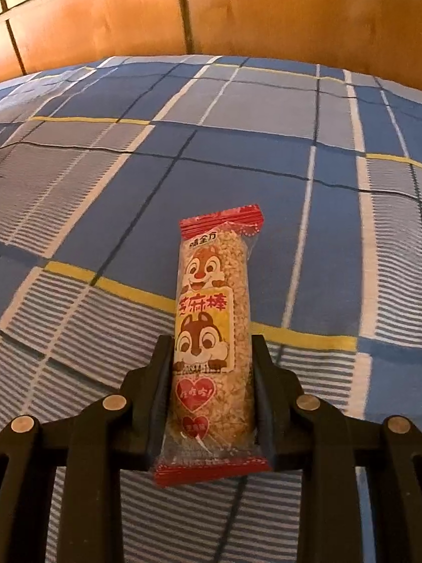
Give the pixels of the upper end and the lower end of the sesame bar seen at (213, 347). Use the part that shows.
(213, 203) and (213, 489)
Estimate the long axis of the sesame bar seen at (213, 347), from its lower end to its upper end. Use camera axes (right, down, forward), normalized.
[0.01, -0.84, 0.55]
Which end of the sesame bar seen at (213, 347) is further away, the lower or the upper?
upper
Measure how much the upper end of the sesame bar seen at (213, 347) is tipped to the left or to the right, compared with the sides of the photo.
0 degrees
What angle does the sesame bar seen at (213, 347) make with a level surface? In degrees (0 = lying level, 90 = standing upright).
1 degree
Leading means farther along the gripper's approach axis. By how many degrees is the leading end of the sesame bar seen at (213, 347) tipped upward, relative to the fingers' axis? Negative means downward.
38
